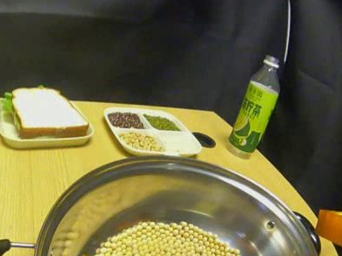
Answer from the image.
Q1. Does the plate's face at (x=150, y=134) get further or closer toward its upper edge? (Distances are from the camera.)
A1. further

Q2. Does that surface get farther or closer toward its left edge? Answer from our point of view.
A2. closer

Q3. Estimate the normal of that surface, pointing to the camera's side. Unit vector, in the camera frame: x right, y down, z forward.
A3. (0.33, -0.84, -0.43)

